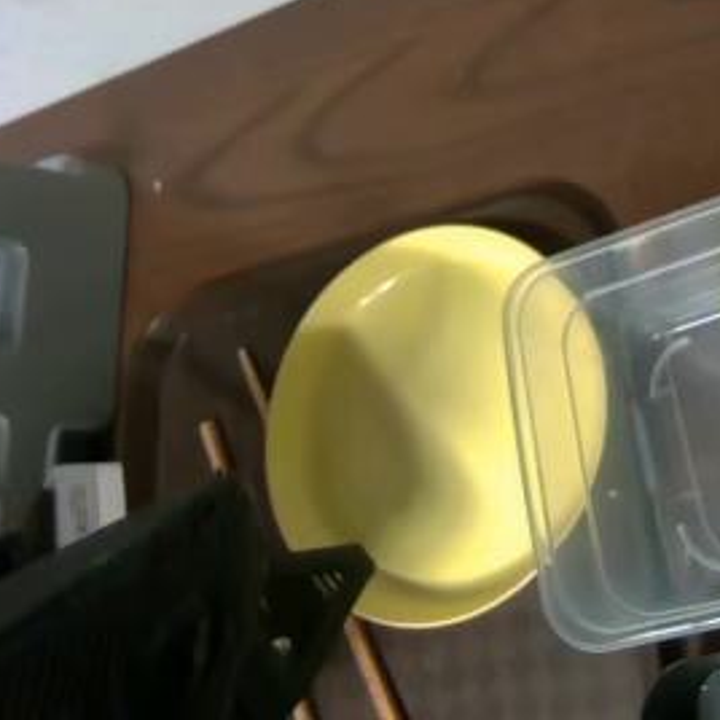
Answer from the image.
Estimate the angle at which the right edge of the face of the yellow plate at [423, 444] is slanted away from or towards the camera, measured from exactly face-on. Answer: 35 degrees towards
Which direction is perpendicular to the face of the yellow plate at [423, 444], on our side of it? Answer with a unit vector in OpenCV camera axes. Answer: x=-0.63, y=-0.15, z=-0.77
